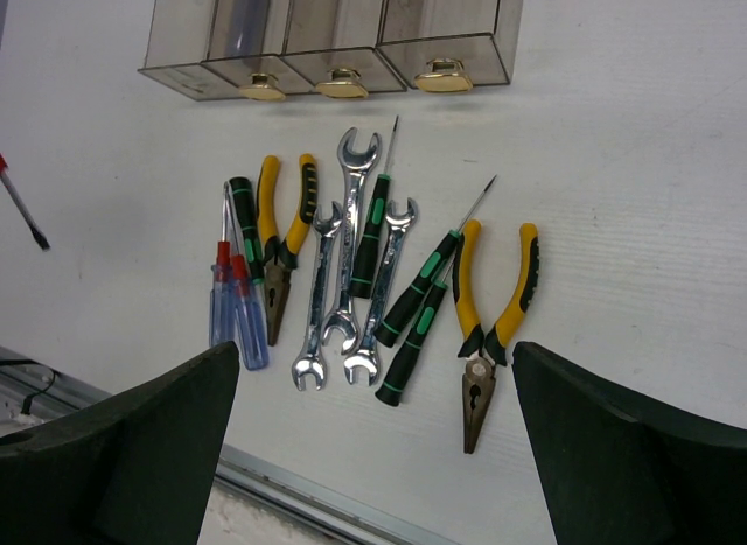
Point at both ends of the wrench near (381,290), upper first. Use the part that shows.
(405,197) and (356,385)
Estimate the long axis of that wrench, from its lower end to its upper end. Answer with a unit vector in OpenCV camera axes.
x=0.25, y=-0.97, z=-0.03
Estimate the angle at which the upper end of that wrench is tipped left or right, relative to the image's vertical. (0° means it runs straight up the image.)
15° right
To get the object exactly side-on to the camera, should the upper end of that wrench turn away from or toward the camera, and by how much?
turn it 4° away from the camera
